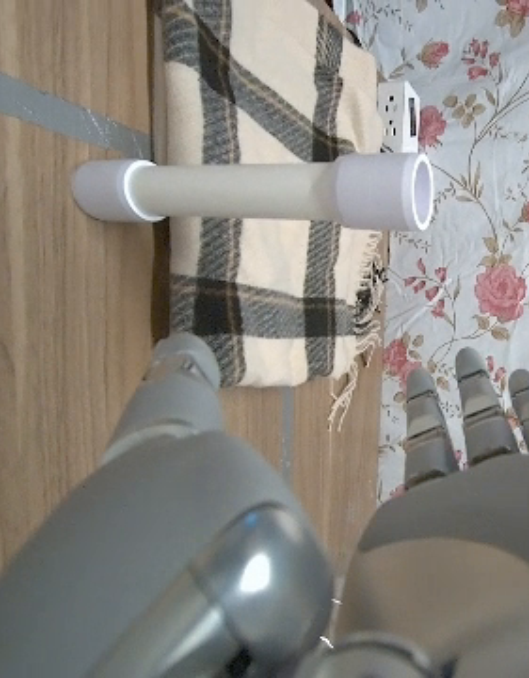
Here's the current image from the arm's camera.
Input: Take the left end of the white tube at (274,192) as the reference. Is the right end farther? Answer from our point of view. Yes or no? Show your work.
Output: Ends: right (432,190); left (74,193)
Axis, left to right (right, down, forward): (0.76, 0.10, -0.65)
Result: No.
